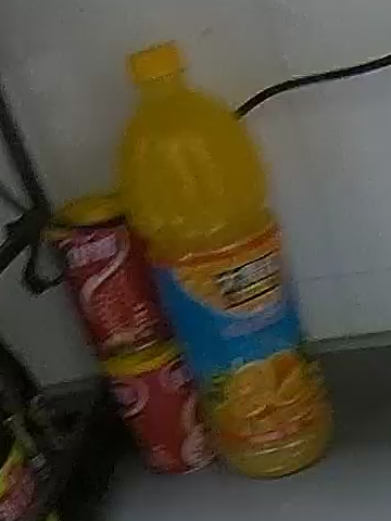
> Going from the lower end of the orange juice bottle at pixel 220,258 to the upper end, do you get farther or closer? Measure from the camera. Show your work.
Ends: upper 154,46; lower 286,474
Axis, lower to upper (right, down, forward): (-0.30, -0.92, -0.26)
Result: closer
